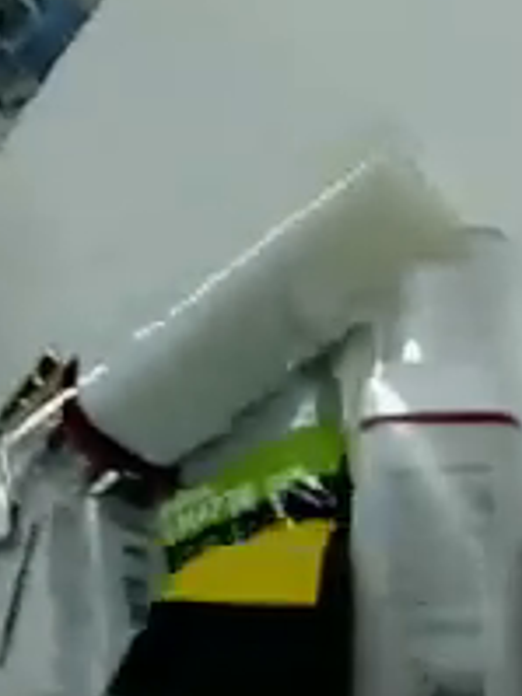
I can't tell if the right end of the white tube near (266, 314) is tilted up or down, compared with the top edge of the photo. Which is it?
up

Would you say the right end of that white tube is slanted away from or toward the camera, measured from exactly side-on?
toward the camera

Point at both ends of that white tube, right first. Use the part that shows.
(431, 184) and (104, 445)

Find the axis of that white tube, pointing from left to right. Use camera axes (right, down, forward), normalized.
(0.75, -0.59, -0.31)

